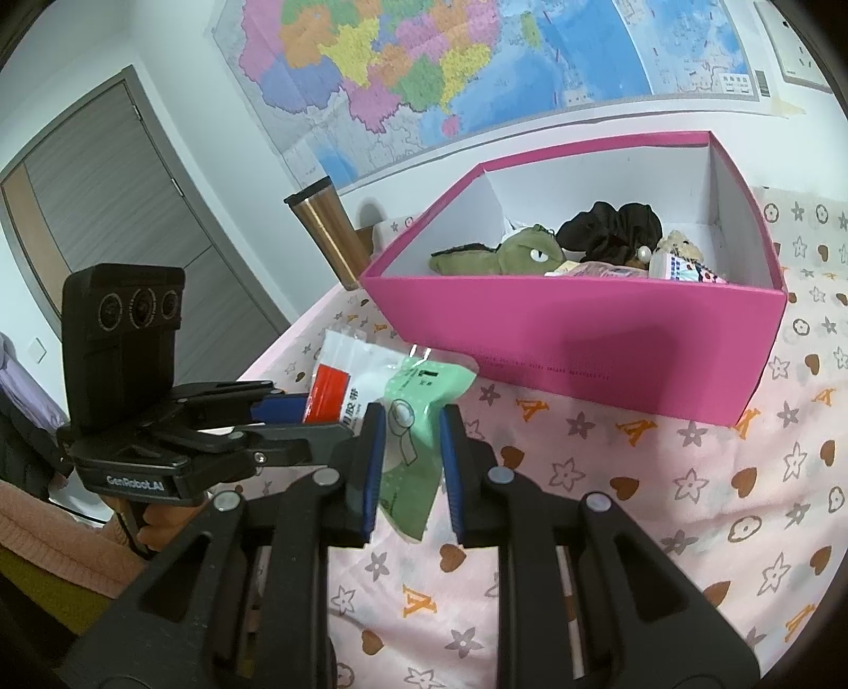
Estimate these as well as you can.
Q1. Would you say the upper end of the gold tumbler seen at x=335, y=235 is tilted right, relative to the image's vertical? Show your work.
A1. Ends: upper x=307, y=185; lower x=363, y=284
Result: No

